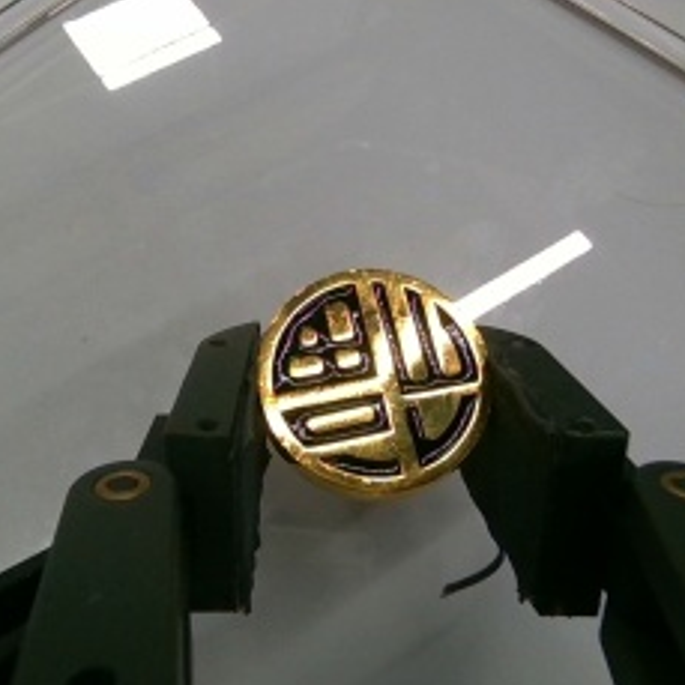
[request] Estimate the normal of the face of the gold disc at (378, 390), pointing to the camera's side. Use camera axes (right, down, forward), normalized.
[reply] [0.10, -0.36, -0.93]
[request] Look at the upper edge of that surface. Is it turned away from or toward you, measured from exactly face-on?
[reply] away from me
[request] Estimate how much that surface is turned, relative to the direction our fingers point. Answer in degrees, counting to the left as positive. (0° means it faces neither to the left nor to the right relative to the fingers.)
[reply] -3
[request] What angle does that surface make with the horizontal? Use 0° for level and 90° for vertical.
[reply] 2°
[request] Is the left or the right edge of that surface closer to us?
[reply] the left edge
